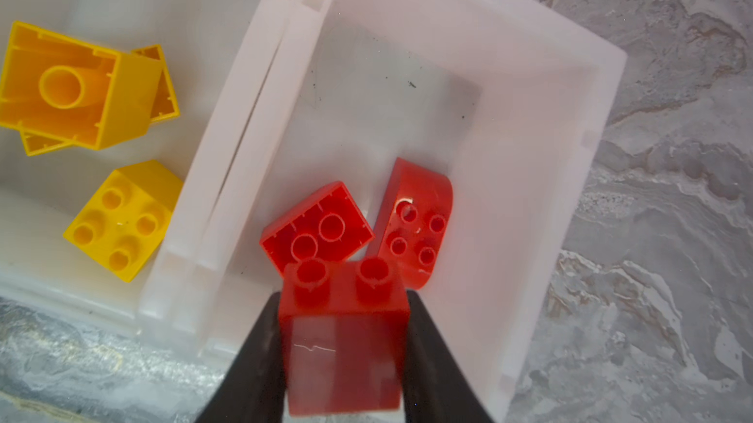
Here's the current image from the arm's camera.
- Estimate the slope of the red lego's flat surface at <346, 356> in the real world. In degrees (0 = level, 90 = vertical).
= 15°.
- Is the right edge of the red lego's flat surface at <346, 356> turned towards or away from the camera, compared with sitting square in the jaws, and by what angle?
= Away by 2°.
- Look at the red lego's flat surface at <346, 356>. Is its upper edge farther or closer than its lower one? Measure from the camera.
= Closer.
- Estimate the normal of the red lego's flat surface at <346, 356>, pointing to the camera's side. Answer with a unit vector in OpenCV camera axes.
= x=0.13, y=0.46, z=-0.88
